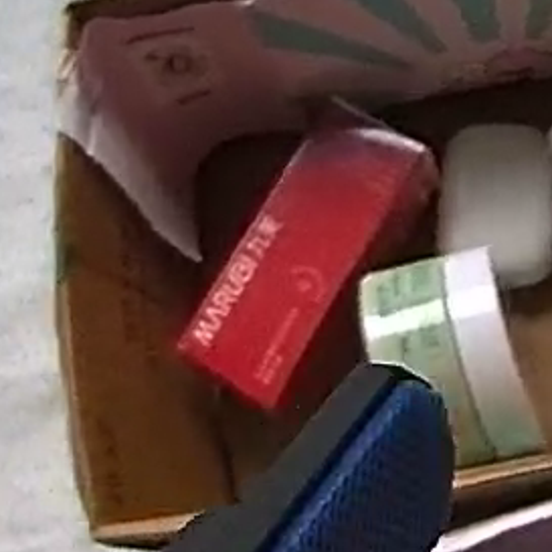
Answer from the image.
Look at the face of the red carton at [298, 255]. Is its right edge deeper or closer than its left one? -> Closer.
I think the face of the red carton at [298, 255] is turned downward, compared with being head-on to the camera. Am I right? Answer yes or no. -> No.
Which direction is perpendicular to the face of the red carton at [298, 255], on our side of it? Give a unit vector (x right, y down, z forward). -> [-0.27, -0.32, -0.91]
